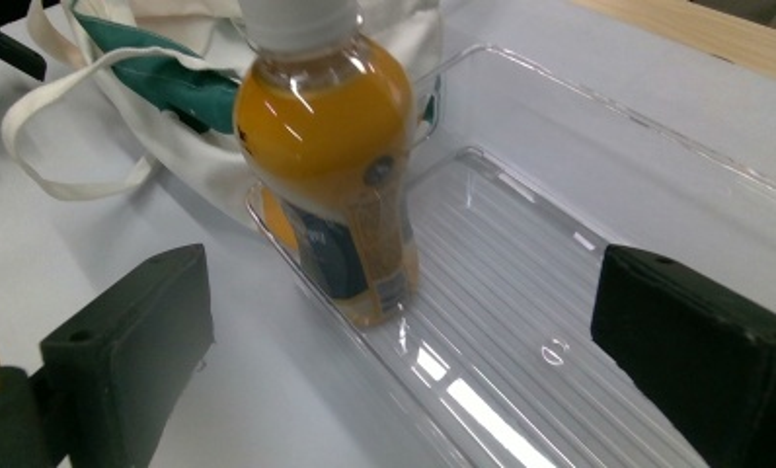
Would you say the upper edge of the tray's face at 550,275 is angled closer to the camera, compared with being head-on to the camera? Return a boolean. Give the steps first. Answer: Normal (right, down, forward): (-0.06, -0.55, -0.83)
Result: false
